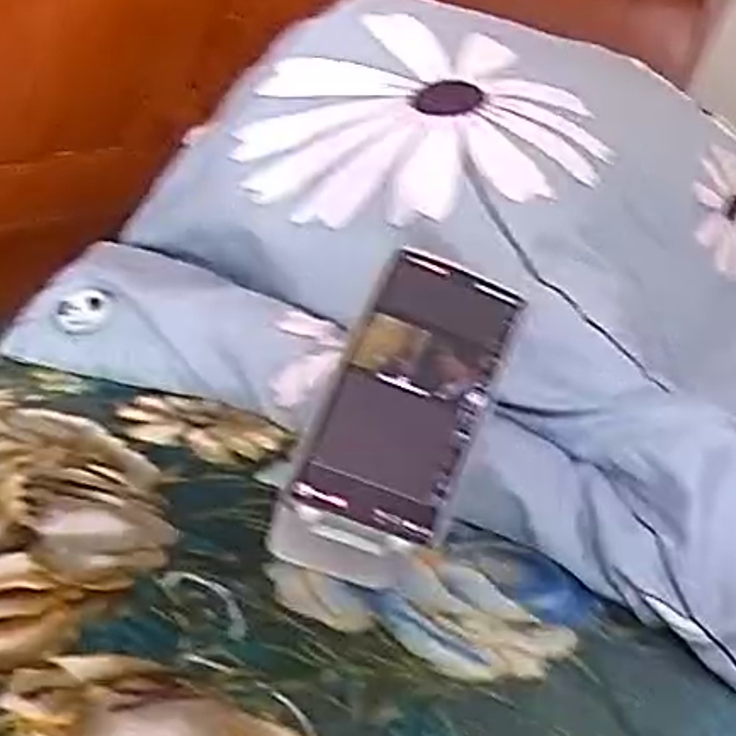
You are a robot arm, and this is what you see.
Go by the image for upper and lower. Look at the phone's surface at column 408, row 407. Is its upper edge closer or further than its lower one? Further.
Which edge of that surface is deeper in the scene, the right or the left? The right edge.
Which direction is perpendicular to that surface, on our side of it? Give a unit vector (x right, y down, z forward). (0.24, -0.41, -0.88)
